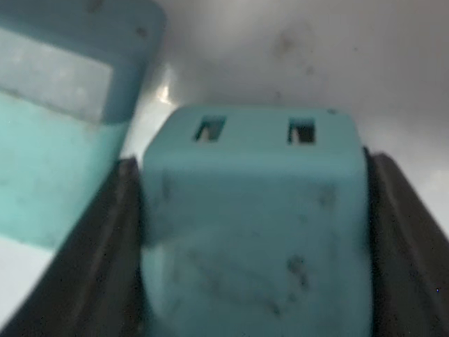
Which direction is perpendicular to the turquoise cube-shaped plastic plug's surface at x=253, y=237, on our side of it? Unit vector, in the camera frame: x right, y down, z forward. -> (-0.08, 0.37, -0.93)
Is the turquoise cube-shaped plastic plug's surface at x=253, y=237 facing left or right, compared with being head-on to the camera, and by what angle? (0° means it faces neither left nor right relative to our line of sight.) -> 2° left
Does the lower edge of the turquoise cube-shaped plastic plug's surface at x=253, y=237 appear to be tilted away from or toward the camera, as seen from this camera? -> away
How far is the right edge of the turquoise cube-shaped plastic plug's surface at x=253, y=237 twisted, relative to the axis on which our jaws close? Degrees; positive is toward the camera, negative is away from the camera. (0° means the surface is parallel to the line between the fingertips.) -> 4
